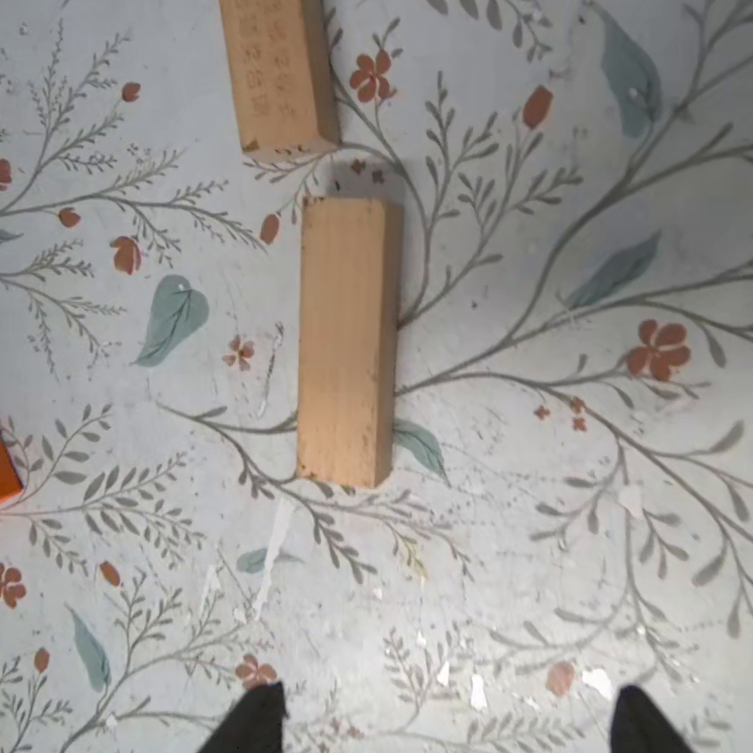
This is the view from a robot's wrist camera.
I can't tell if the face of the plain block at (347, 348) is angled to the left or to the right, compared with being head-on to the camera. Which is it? To the left.
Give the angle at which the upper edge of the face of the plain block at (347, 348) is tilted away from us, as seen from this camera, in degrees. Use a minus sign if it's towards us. -5
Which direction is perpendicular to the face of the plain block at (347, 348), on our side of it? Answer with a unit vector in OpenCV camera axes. [-0.33, 0.12, -0.94]
